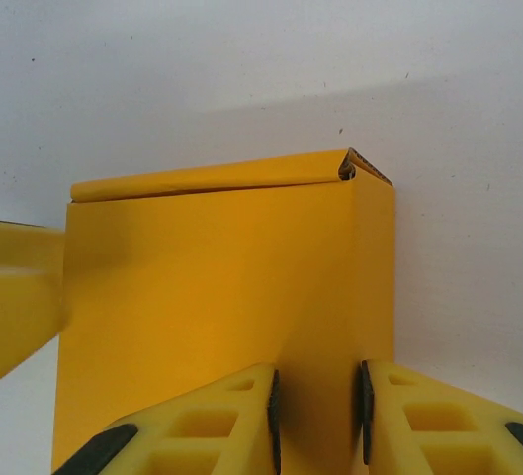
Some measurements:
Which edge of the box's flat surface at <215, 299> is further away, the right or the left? Left.
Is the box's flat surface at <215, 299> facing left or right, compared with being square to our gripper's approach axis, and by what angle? Left by 27 deg.
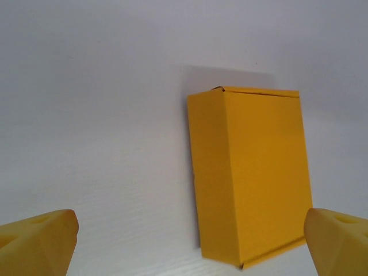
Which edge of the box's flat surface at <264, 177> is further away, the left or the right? Right.
